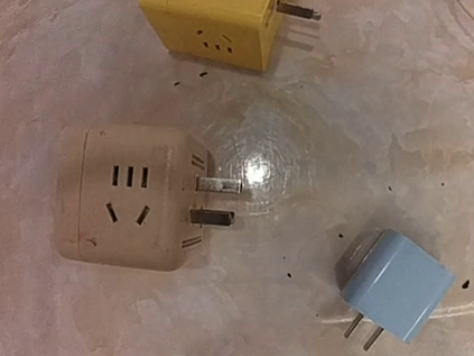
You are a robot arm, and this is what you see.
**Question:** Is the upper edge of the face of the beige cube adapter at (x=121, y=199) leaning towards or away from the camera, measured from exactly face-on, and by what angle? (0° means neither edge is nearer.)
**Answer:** 2° away

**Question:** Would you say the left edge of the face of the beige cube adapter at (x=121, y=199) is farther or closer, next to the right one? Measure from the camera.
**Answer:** farther

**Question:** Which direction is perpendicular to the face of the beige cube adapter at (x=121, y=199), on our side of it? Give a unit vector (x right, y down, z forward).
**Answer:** x=-0.10, y=-0.09, z=-0.99

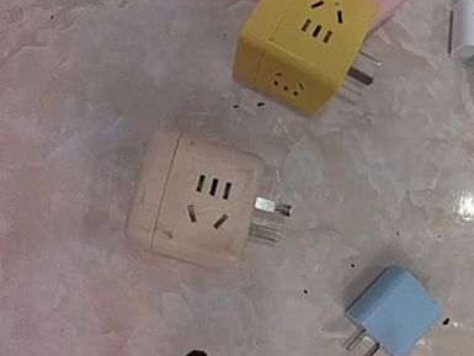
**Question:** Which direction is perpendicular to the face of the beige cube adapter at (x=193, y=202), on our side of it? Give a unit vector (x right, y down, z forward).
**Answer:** x=0.05, y=-0.12, z=-0.99

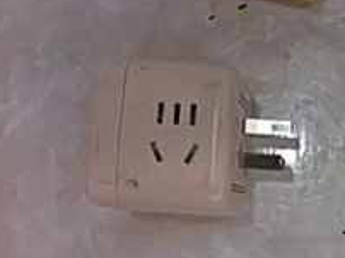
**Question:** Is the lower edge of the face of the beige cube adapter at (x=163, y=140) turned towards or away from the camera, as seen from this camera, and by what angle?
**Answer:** 7° towards

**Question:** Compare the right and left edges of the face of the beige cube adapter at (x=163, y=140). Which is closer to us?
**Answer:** right

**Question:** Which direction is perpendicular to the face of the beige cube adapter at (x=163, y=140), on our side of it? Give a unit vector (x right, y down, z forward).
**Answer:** x=-0.24, y=-0.14, z=-0.96

